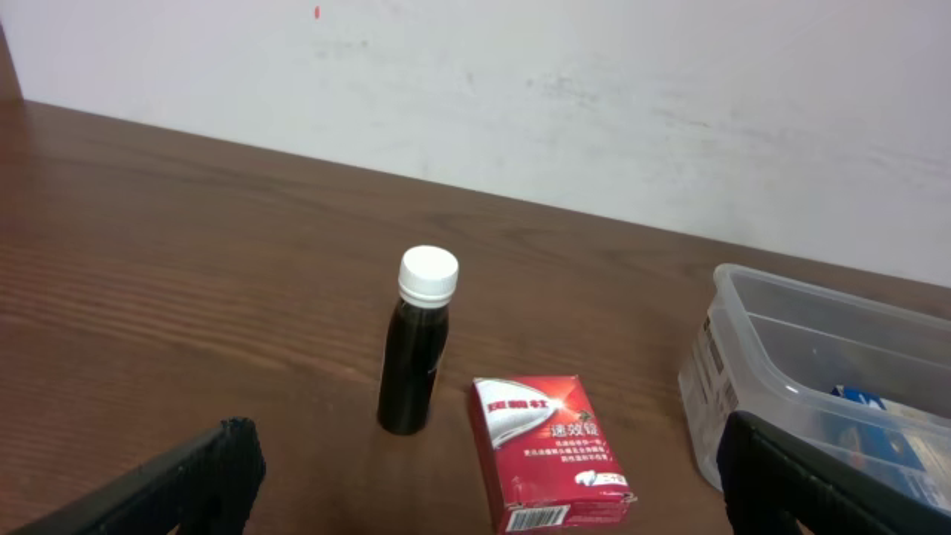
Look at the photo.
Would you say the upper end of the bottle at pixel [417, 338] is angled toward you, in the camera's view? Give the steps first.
Ends: upper [433, 246]; lower [399, 434]
Axis, lower to upper (right, down, forward): [0.20, -0.83, -0.51]
Result: yes
